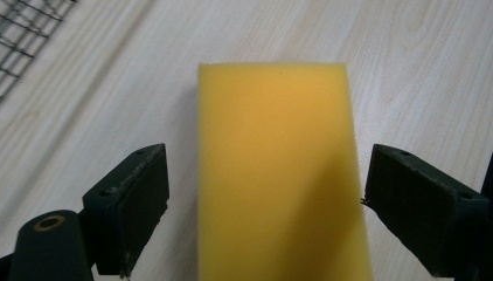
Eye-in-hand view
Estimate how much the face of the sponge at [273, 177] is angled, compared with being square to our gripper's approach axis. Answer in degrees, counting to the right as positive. 4
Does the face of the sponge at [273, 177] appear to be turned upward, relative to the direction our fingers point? yes
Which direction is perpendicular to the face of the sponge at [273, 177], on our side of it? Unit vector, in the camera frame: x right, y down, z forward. [0.06, -0.19, -0.98]
